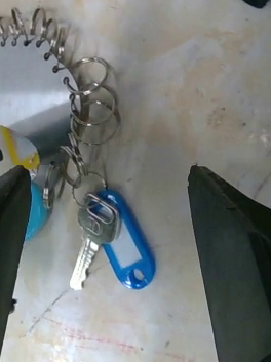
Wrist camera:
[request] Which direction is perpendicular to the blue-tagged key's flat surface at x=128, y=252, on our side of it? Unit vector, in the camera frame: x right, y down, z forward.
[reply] x=-0.52, y=0.12, z=-0.85
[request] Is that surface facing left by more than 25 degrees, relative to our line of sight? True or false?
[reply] true
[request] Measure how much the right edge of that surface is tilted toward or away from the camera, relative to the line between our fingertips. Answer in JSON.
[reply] {"direction": "toward", "degrees": 34}
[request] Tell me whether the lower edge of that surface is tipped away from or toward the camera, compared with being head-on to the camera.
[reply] away
